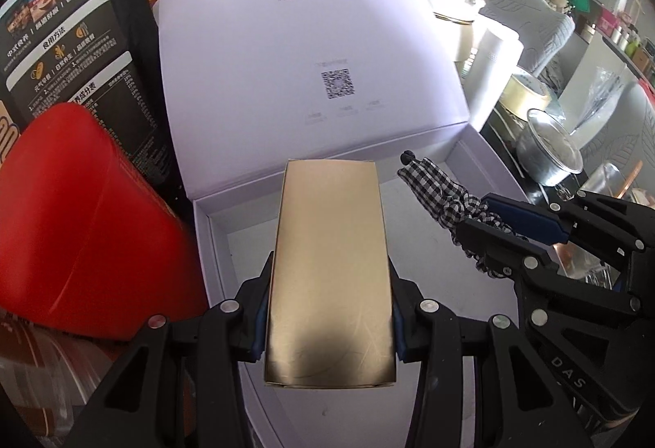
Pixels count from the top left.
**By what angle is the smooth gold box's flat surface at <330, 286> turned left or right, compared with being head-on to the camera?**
2° right

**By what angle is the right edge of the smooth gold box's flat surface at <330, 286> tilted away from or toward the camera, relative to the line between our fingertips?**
0°

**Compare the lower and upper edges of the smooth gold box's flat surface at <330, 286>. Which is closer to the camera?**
Lower

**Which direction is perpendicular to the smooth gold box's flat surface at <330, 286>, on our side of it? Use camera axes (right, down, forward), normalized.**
[0.01, -0.49, -0.87]

